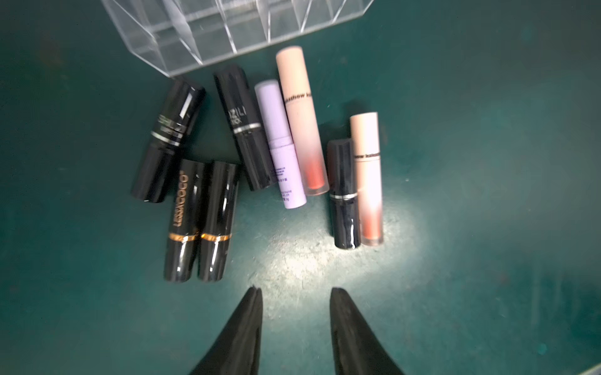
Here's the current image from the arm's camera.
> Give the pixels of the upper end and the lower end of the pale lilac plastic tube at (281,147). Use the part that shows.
(266,80) and (295,207)
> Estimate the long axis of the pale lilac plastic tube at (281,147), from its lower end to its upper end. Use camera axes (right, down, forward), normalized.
x=-0.23, y=-0.96, z=-0.14
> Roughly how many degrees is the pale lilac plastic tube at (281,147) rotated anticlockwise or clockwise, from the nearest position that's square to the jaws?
14° anticlockwise
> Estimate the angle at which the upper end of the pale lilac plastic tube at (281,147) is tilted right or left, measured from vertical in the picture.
13° left
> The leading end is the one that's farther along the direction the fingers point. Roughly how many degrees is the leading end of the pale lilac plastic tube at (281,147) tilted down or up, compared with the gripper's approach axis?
69° up
